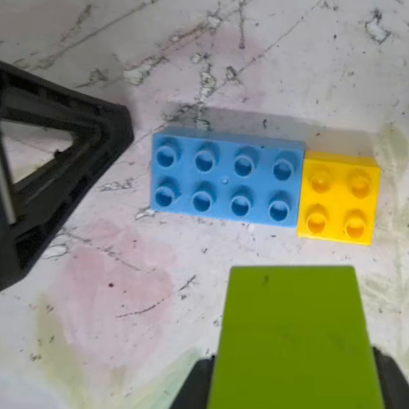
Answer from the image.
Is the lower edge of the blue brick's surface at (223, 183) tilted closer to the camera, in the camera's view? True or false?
false
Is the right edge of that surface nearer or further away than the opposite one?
nearer
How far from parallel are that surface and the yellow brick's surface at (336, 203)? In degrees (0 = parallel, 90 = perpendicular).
2 deg
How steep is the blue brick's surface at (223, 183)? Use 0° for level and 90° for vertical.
2 deg
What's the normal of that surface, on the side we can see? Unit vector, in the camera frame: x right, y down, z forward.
x=-0.27, y=0.33, z=-0.91
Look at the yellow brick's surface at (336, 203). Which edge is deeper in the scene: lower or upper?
lower
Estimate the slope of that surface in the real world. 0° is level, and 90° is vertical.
1 deg
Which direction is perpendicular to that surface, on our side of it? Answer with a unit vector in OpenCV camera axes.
x=-0.23, y=0.31, z=-0.92
